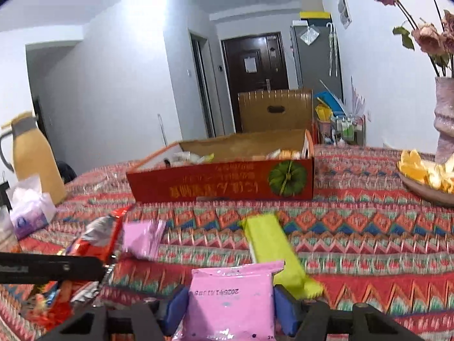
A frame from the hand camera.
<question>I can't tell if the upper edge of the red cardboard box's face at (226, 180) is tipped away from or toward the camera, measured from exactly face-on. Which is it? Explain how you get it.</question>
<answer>Normal (right, down, forward): x=-0.25, y=0.39, z=-0.89
Result: Toward</answer>
